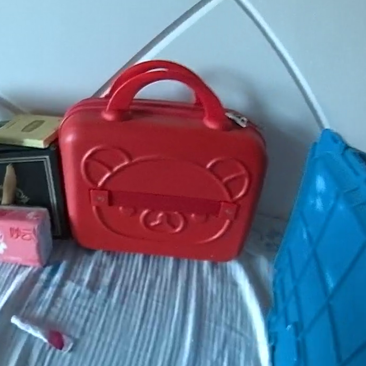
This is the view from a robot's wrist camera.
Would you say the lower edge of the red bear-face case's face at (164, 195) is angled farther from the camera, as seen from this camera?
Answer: yes
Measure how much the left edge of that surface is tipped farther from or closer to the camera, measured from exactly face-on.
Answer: 2° closer
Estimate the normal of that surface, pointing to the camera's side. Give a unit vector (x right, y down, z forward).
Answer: [0.08, 0.51, -0.86]
